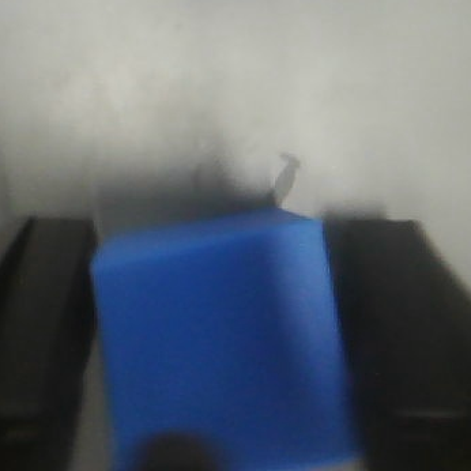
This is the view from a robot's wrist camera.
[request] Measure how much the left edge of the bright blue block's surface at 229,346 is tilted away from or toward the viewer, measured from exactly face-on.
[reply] 7° toward
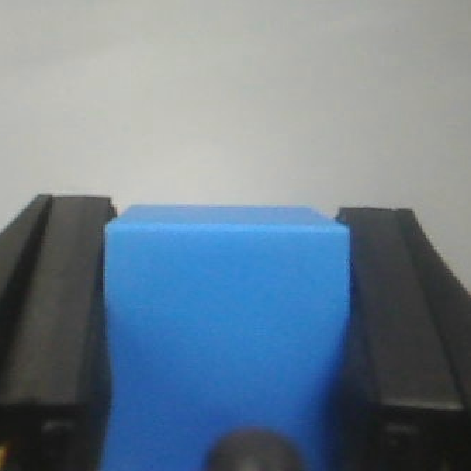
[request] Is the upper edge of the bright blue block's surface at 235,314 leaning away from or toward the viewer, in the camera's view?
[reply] toward
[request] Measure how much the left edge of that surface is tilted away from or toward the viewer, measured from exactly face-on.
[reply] 4° toward
